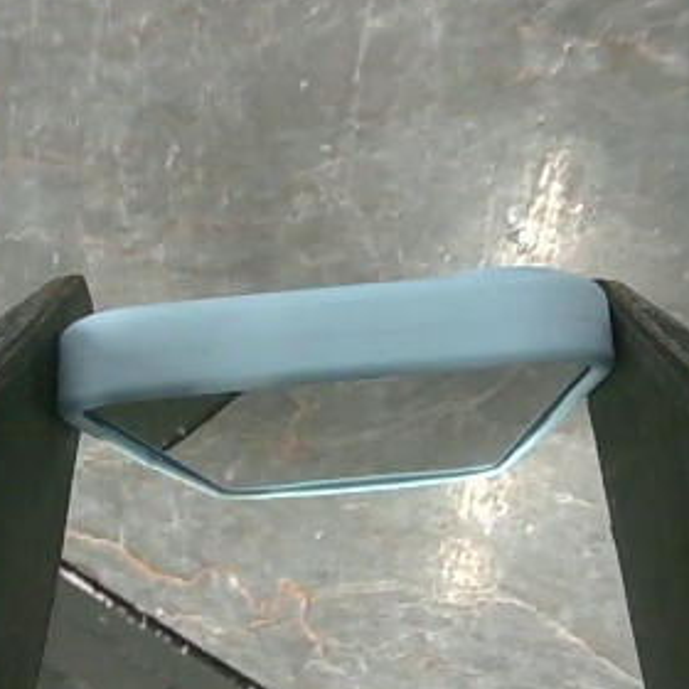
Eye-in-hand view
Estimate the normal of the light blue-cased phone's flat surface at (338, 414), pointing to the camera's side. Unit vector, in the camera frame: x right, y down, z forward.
(0.08, 0.95, -0.29)
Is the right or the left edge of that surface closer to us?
Left.
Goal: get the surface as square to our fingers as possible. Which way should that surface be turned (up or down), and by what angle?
Turn it 13° up.
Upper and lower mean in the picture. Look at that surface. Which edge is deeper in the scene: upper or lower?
Lower.
